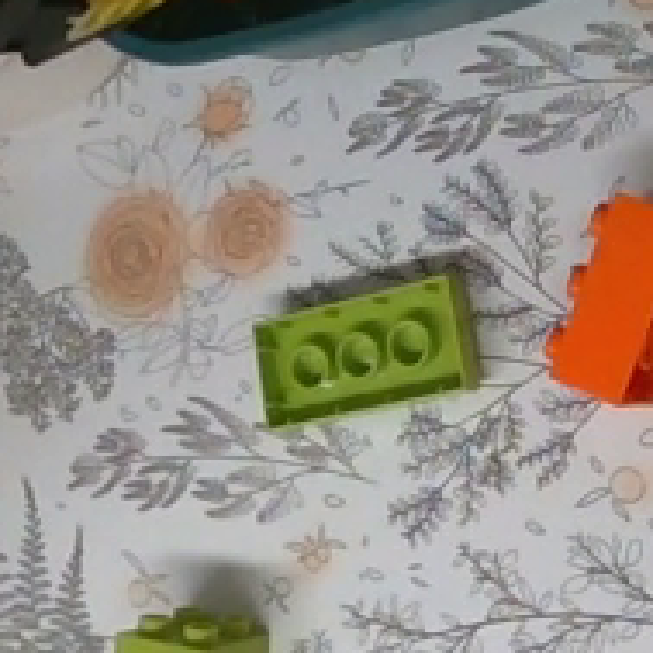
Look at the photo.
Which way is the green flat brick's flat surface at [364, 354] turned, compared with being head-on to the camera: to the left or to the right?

Left

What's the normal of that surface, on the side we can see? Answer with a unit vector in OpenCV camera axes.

x=-0.49, y=-0.01, z=-0.87

